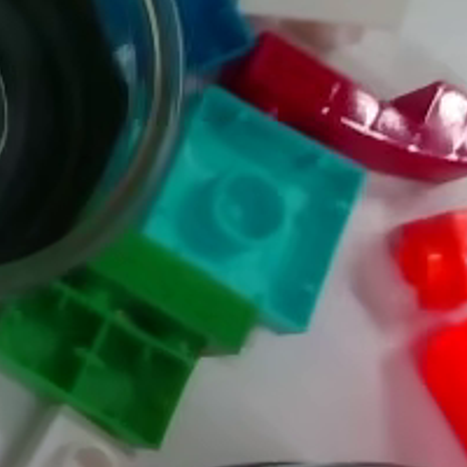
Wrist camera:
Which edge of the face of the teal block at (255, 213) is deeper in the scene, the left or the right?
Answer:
The right edge.
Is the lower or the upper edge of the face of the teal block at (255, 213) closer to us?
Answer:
The lower edge.
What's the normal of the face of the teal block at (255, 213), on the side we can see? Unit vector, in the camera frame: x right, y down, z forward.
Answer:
(0.40, -0.17, -0.90)
